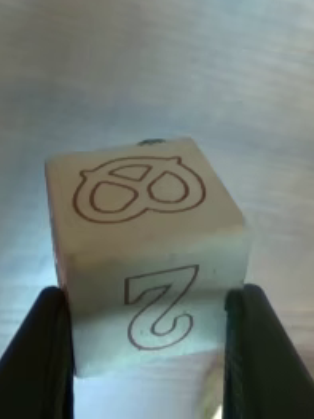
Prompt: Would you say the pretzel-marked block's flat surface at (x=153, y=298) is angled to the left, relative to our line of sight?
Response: no

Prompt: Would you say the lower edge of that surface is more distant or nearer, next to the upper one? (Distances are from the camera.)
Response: more distant

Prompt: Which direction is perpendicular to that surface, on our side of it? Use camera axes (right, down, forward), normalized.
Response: (0.26, 0.57, -0.78)

